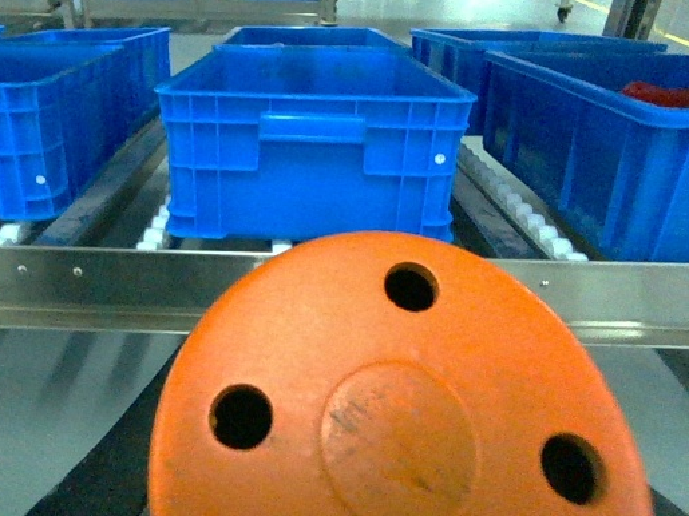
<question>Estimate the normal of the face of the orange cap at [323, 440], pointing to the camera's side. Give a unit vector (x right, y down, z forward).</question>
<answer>[0.06, -0.44, -0.90]</answer>
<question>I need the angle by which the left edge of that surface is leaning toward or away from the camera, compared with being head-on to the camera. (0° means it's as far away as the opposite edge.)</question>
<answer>toward the camera by 2 deg</answer>
